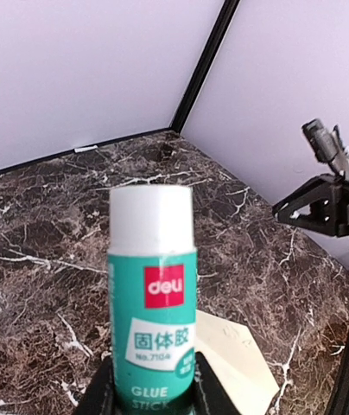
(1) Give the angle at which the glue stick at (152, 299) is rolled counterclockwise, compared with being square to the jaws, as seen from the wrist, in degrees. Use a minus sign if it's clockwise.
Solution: -3
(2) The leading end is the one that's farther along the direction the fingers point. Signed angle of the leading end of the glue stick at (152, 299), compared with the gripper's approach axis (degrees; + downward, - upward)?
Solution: -65
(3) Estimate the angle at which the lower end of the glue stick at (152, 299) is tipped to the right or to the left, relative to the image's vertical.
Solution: To the left by 2 degrees.
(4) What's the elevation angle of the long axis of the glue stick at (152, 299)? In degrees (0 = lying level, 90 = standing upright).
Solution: 45 degrees.
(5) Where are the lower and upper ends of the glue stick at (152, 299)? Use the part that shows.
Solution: (147, 414) and (157, 185)
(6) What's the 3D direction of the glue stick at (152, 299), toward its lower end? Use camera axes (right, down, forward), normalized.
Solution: [-0.03, 1.00, -0.03]
